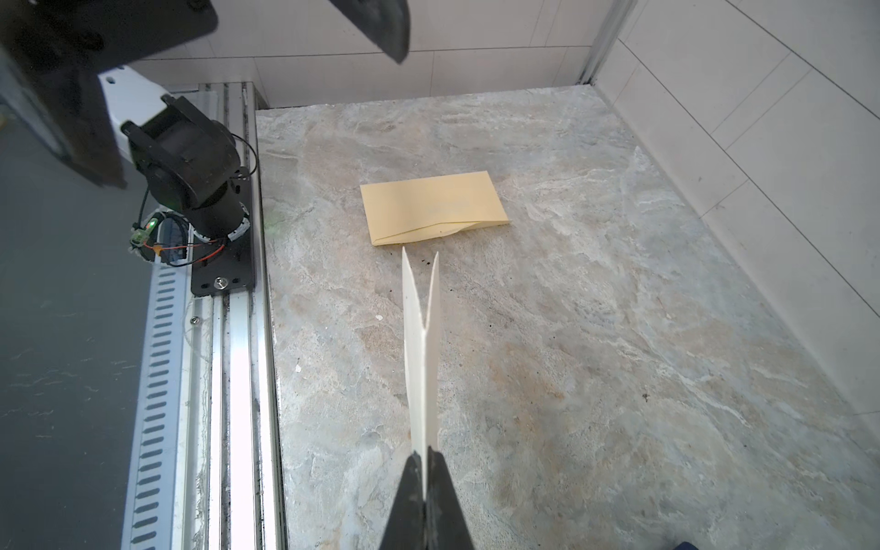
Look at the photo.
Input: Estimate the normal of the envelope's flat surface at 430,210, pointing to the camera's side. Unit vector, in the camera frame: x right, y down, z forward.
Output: [0.15, -0.52, -0.84]
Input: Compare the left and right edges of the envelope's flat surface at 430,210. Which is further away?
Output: Right.
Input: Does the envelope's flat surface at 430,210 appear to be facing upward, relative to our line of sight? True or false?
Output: True.
